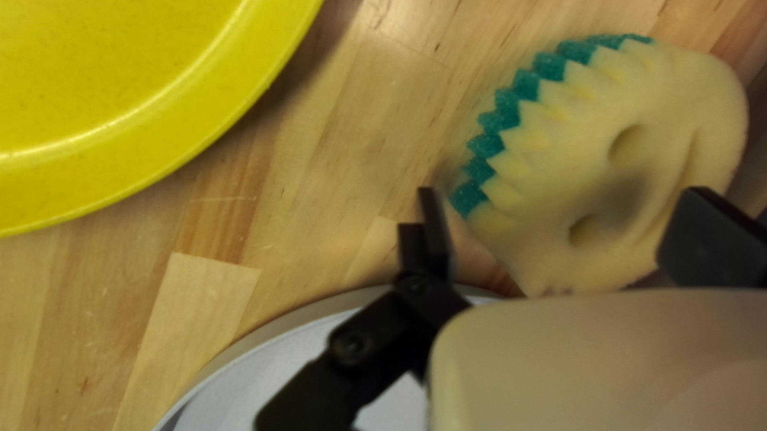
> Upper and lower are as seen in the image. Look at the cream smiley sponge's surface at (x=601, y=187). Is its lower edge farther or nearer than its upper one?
Farther.
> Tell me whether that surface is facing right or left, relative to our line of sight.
Right.
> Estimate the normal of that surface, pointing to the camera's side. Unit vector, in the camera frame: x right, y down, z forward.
(0.26, 0.45, -0.85)
